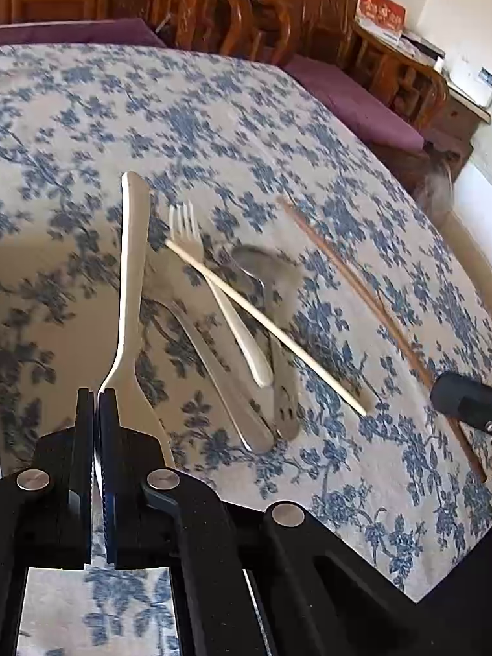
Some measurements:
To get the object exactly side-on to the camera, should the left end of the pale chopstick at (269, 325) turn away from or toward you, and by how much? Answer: turn it away from me by 2 degrees
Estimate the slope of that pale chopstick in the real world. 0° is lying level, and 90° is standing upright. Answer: 2 degrees
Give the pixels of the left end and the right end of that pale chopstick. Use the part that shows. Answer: (166, 240) and (366, 415)
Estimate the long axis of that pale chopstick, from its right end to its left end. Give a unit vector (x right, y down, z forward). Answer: (-0.76, -0.65, 0.01)
